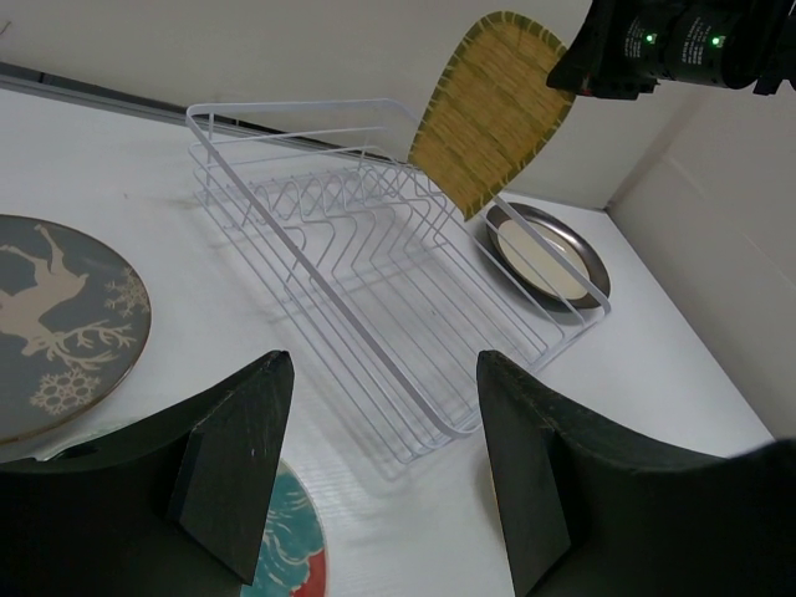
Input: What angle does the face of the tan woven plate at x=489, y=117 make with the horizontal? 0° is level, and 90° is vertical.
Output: 86°.
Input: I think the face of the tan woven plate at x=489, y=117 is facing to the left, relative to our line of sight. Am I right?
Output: Yes.
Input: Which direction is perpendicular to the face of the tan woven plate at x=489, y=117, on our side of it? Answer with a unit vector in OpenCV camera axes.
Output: x=-0.64, y=0.23, z=-0.73
